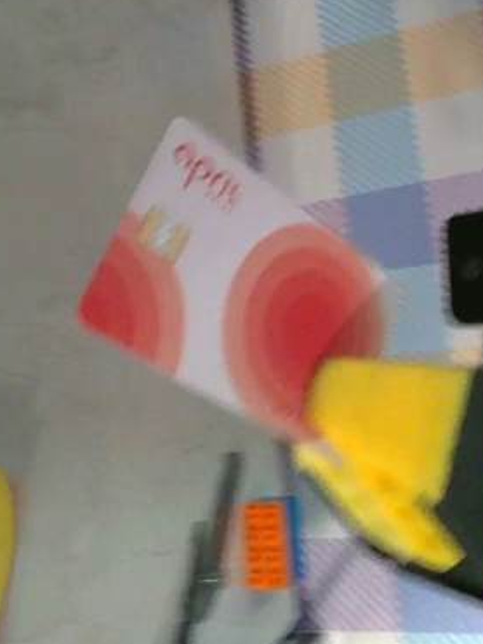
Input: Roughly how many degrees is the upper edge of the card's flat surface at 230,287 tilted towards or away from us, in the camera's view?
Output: 3° away from us
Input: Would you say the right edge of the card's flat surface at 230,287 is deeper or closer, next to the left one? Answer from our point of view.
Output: Deeper
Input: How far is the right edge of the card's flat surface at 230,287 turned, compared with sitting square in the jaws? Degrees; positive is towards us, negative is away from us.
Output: -35
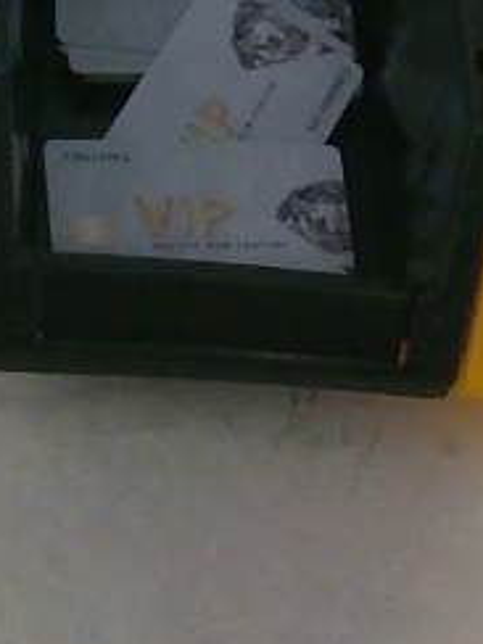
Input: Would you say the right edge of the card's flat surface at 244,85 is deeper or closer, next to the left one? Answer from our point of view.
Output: Deeper
